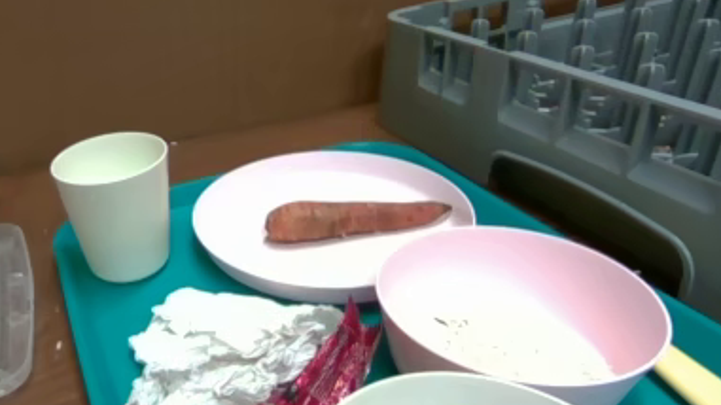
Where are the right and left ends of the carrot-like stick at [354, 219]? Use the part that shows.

[451, 213] and [265, 224]

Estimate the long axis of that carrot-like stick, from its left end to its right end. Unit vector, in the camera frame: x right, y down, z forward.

(0.91, -0.05, 0.41)

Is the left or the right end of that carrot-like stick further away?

right

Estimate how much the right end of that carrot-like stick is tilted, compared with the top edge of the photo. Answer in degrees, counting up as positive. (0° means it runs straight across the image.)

4

